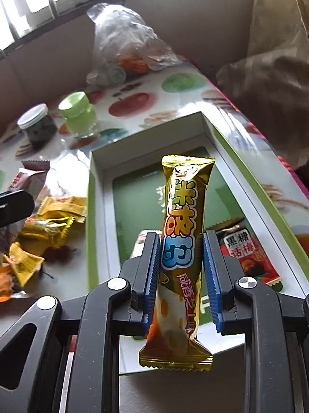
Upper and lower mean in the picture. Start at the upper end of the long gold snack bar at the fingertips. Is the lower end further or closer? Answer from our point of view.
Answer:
closer
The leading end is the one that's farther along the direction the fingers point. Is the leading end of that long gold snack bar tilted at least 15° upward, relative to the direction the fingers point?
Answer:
yes
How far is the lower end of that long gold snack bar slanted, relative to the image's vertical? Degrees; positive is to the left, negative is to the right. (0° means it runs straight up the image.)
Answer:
5
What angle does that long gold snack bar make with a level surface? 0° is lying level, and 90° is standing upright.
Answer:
7°
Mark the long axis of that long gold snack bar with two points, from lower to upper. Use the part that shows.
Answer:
<170, 369> and <190, 156>
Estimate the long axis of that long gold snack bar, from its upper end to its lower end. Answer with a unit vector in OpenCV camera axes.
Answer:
[-0.14, 0.88, -0.46]
